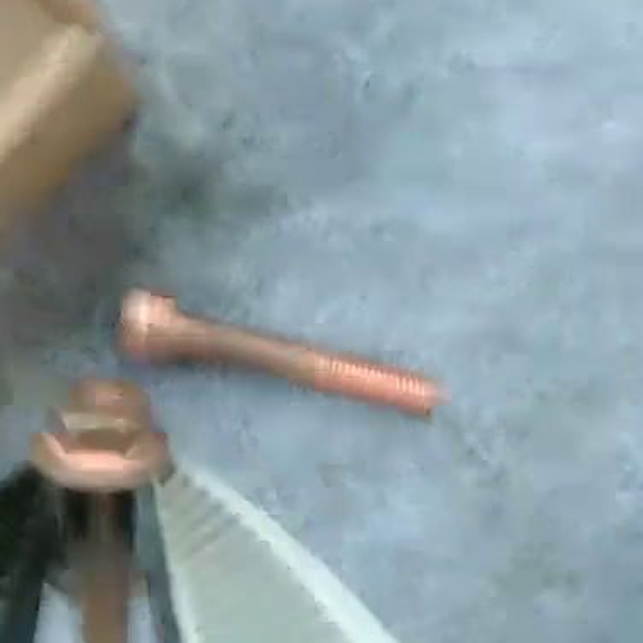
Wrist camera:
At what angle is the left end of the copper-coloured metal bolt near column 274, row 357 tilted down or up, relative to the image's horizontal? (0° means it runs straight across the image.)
Up by 13°.
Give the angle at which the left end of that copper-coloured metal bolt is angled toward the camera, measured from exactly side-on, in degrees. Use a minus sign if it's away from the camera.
8
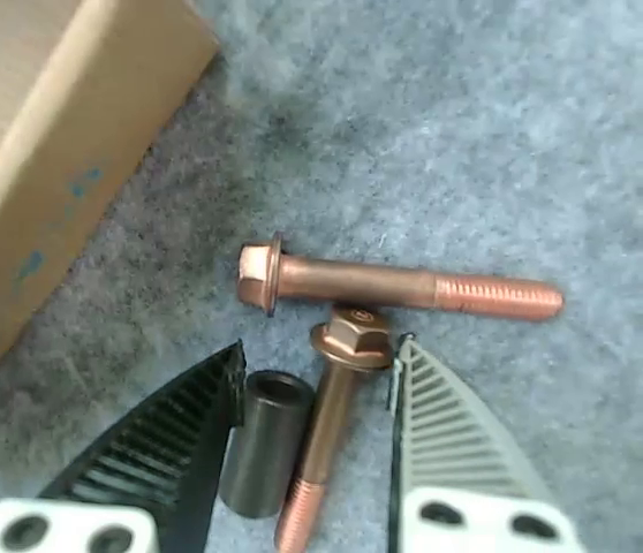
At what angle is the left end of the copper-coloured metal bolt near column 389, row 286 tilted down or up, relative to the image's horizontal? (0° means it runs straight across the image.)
Up by 6°.
